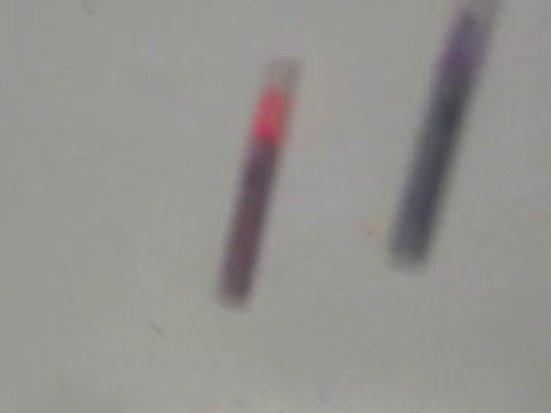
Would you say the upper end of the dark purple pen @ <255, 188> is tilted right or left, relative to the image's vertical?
Right
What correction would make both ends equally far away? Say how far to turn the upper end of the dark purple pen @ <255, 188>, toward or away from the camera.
Turn it toward the camera by 21°
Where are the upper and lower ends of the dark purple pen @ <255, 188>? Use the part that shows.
<283, 60> and <229, 304>
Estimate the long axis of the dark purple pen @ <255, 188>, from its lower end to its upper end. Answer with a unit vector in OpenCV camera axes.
(0.16, -0.93, 0.34)
